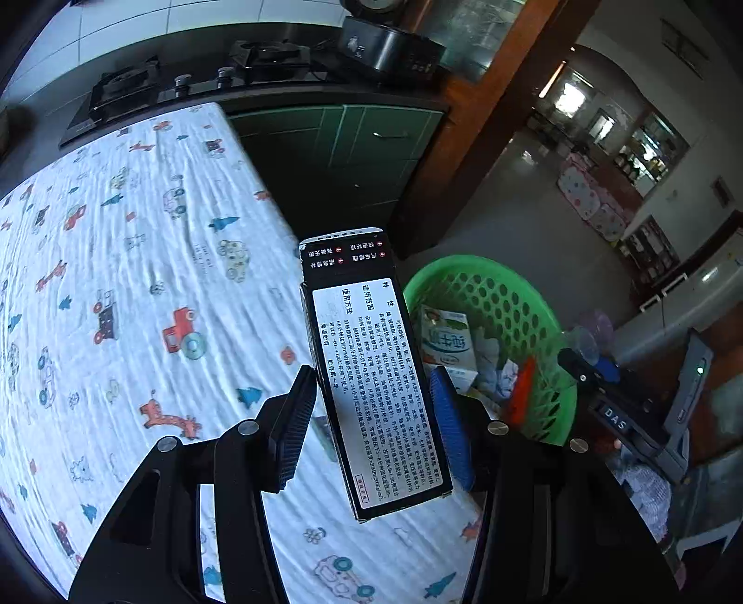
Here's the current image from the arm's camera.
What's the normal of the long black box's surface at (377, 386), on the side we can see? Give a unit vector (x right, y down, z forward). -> (0.15, -0.35, -0.92)
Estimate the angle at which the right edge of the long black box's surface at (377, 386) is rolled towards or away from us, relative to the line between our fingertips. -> 8° away.
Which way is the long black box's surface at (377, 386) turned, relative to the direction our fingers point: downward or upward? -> Up.
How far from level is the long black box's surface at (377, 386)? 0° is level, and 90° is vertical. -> 12°.
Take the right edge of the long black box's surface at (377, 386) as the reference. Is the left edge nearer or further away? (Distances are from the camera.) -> Nearer.
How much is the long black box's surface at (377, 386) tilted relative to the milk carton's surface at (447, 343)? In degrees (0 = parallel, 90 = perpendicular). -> 35°.
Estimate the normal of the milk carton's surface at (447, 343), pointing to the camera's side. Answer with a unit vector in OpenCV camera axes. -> (0.18, -0.82, -0.55)
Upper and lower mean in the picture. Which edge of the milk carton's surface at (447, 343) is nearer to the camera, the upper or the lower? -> Lower.
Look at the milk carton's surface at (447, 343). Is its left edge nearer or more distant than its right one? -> Nearer.
